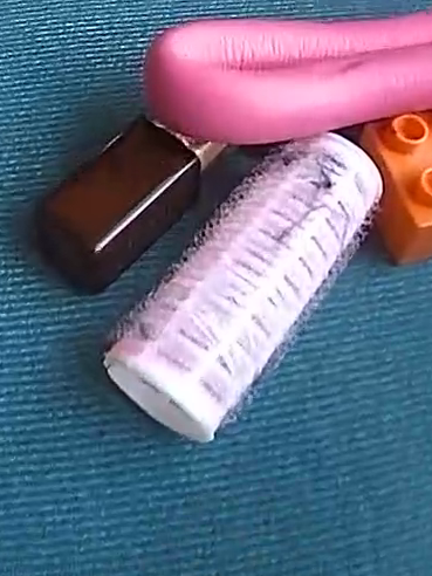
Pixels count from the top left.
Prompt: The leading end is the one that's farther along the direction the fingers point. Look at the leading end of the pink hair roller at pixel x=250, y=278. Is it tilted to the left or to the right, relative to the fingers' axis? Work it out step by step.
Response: Ends: upper x=349, y=139; lower x=148, y=415
Axis, lower to upper (right, down, forward): [0.55, -0.74, 0.38]
Fingers: [0.03, -0.44, 0.90]
Result: to the right

